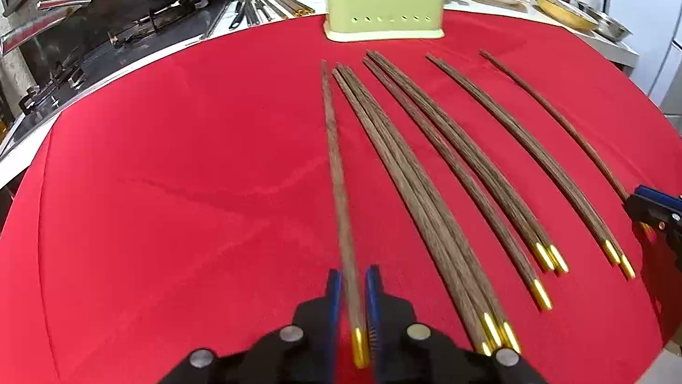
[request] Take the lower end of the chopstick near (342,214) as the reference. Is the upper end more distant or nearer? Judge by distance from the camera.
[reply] more distant
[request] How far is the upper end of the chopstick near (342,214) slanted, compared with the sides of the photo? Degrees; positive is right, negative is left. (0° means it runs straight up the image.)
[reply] -8
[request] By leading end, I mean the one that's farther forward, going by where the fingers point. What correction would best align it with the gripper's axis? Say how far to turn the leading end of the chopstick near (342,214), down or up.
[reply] turn it down by 41°
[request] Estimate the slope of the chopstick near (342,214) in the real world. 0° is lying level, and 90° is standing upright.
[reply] 1°
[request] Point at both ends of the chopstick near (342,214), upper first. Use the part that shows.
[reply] (323,60) and (363,368)
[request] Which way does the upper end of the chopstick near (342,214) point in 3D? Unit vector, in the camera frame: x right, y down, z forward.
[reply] x=-0.11, y=-0.79, z=0.60
